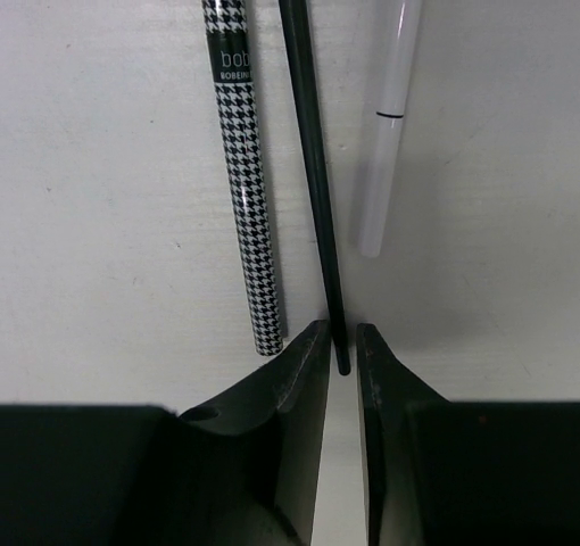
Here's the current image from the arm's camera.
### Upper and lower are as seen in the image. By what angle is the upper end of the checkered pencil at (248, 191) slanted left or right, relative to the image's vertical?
left by 7°

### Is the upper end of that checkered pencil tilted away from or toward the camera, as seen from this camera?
toward

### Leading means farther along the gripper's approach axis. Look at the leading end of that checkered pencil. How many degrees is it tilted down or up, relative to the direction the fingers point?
up by 71°

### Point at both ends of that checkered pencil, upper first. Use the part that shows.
(223, 0) and (270, 355)

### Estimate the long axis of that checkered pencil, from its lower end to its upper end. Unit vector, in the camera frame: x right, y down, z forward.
[-0.08, -0.86, -0.50]

